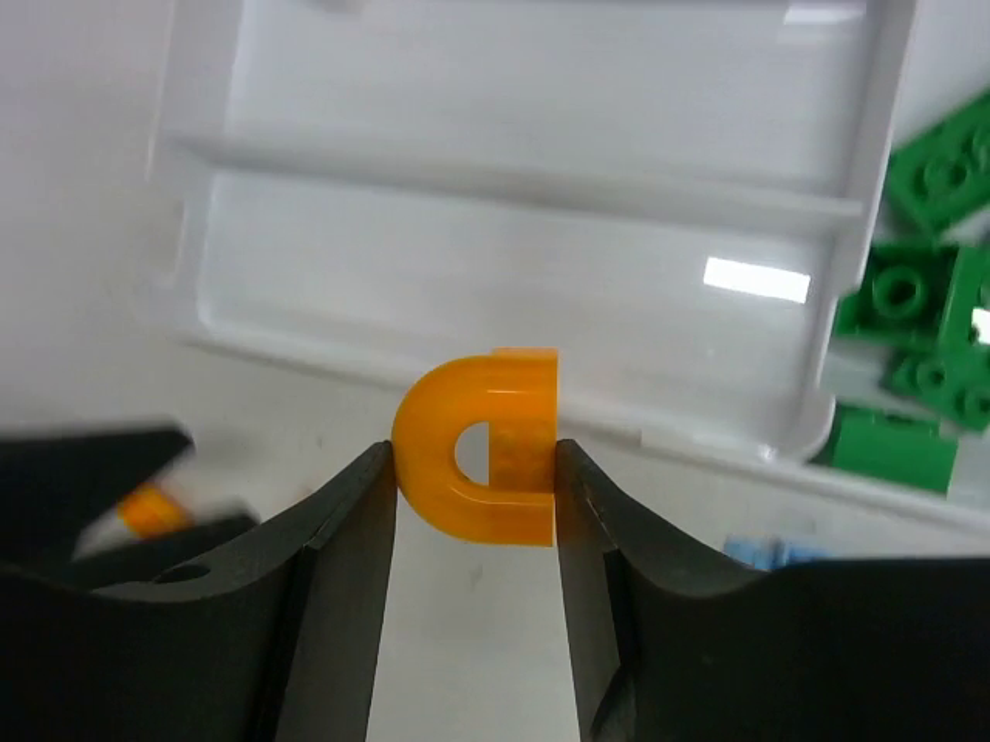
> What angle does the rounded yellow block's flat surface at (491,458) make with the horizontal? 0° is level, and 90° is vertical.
18°.
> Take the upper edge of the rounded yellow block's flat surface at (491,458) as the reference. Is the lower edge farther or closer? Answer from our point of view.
Farther.
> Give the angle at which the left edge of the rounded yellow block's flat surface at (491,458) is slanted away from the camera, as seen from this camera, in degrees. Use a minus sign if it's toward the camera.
1
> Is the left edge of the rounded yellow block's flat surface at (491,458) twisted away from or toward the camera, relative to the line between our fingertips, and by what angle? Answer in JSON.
{"direction": "none", "degrees": 0}
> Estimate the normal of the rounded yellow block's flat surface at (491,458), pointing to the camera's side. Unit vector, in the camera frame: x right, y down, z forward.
[-0.02, 0.20, -0.98]
